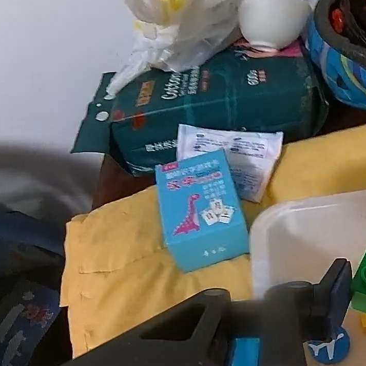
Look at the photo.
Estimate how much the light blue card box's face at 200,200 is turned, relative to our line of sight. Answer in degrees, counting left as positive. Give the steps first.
Normal (right, down, forward): [-0.25, -0.60, -0.76]
Result: 16
